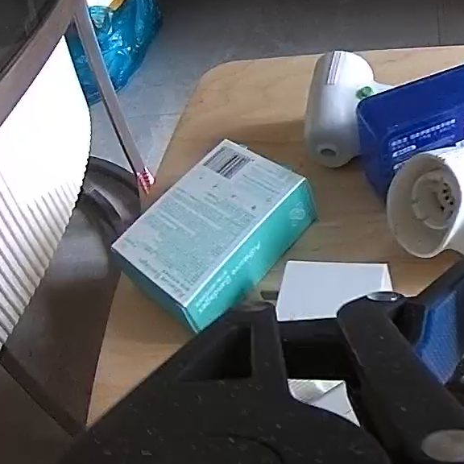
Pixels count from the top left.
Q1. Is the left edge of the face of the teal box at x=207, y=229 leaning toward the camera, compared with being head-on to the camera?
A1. no

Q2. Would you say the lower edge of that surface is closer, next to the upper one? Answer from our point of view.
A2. yes

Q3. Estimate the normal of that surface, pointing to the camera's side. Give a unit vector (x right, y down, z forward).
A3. x=-0.30, y=-0.66, z=-0.69

